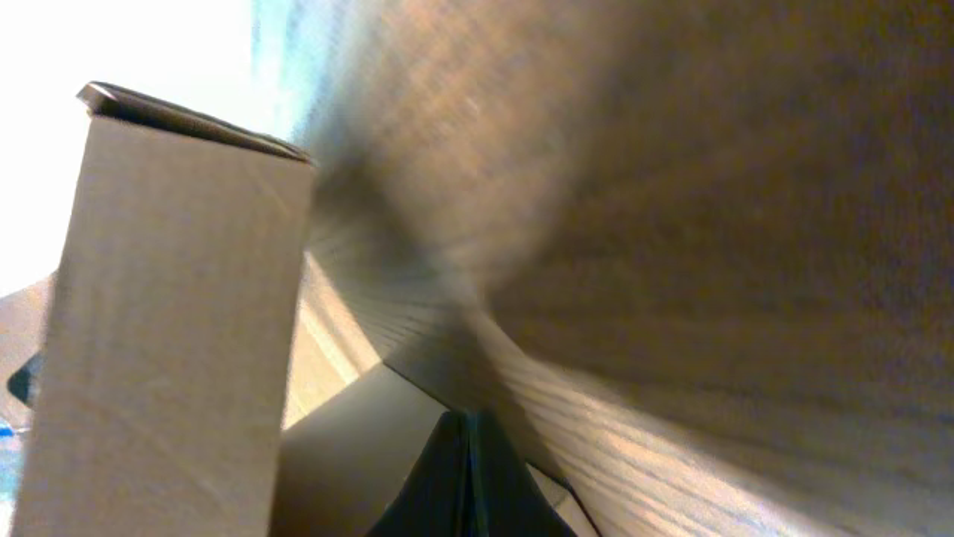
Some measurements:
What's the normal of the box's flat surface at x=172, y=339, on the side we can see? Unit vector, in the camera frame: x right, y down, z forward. x=0.46, y=0.05, z=-0.89
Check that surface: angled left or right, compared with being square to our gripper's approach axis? right
